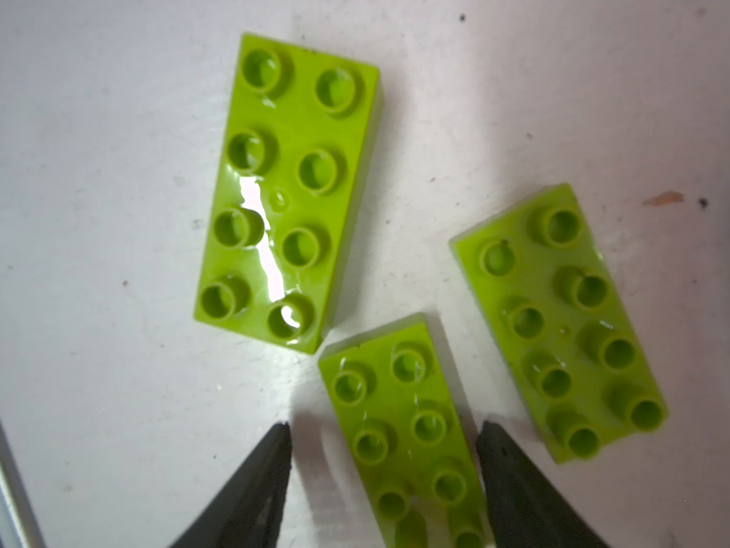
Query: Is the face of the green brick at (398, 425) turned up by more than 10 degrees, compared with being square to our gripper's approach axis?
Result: Yes.
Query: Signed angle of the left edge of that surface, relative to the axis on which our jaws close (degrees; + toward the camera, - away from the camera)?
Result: -5
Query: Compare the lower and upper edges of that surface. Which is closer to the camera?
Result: The upper edge.
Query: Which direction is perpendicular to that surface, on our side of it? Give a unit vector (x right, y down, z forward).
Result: x=-0.12, y=0.14, z=-0.98
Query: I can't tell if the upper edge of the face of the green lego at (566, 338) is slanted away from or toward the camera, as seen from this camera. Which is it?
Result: Toward the camera.
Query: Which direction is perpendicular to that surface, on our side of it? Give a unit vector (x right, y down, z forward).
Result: x=-0.16, y=0.15, z=-0.98
